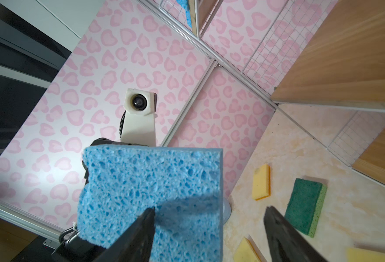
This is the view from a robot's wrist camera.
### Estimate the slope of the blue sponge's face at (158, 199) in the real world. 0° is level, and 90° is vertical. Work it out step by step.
Normal (right, down, forward): x=-0.34, y=0.08, z=-0.94
Up: x=-0.84, y=-0.54, z=-0.08
Result: 72°

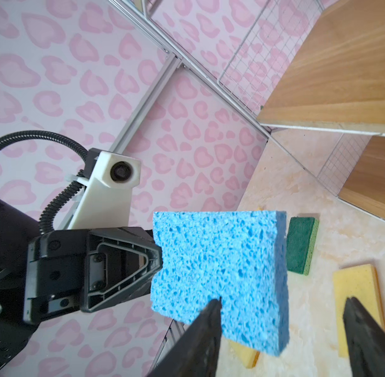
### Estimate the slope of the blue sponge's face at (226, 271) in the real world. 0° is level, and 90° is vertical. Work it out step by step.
Normal (right, down, forward): x=-0.76, y=-0.10, z=-0.64
Up: x=-0.86, y=-0.46, z=-0.23
Result: 33°

